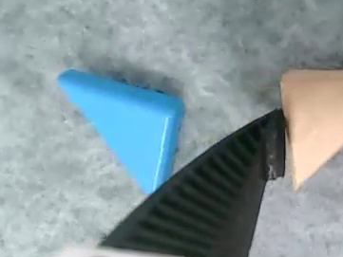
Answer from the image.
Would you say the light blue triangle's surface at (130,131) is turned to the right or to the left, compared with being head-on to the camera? left
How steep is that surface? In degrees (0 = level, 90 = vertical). 0 deg
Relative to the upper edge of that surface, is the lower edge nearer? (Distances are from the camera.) no
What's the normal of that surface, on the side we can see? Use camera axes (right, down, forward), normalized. [-0.41, 0.48, -0.77]
